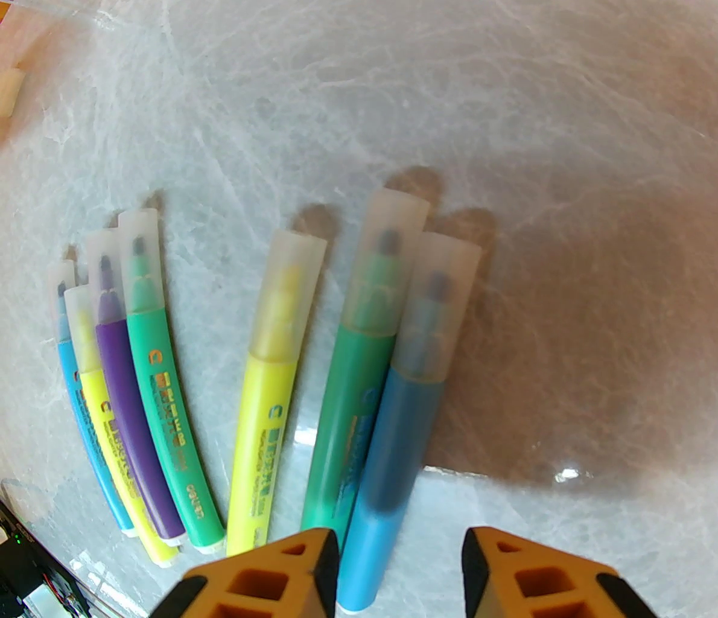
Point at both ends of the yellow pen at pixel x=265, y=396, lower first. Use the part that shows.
x=246, y=559 and x=300, y=233
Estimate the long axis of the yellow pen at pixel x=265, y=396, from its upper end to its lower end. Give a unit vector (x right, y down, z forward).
(-0.24, 0.96, 0.16)
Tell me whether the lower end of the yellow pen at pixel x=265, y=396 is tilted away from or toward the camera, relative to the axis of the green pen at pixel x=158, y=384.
away
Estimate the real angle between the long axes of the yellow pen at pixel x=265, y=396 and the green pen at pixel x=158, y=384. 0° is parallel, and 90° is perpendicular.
23°
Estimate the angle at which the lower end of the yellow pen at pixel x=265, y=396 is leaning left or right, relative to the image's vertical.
left by 9°
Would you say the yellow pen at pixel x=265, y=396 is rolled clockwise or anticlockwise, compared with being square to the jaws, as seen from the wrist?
clockwise
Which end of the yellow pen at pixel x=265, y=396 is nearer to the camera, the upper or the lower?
upper
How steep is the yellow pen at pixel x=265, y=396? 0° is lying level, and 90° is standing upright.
2°
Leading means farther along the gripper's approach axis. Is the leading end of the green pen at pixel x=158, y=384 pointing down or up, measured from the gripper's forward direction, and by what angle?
up by 69°
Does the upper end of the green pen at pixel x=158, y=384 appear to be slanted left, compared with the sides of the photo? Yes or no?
yes
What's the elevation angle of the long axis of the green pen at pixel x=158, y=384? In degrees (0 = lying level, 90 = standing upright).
2°
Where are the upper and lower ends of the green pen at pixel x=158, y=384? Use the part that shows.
x=137, y=209 and x=212, y=553
